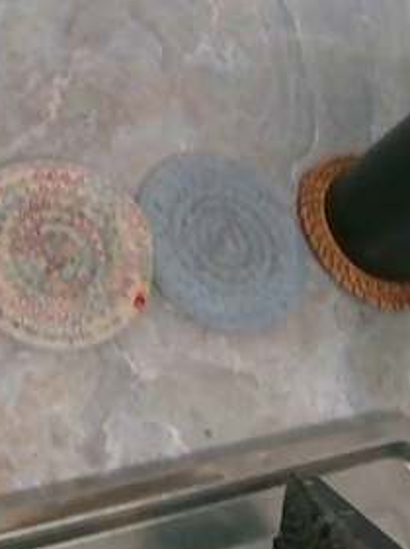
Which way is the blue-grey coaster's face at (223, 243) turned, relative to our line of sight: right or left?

Right.

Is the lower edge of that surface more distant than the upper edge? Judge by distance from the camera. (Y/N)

N

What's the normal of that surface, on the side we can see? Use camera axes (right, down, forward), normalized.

x=0.45, y=-0.39, z=-0.80

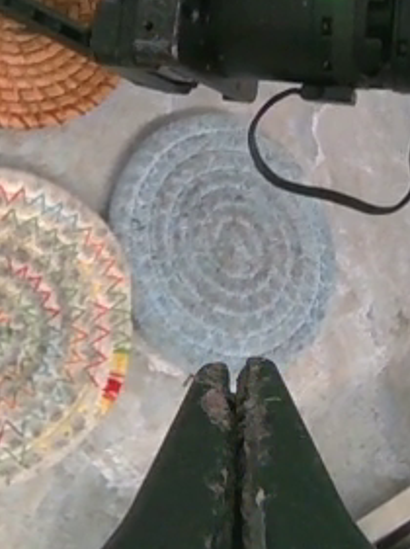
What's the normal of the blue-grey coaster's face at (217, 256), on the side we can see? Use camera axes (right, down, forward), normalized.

x=0.47, y=-0.16, z=-0.87

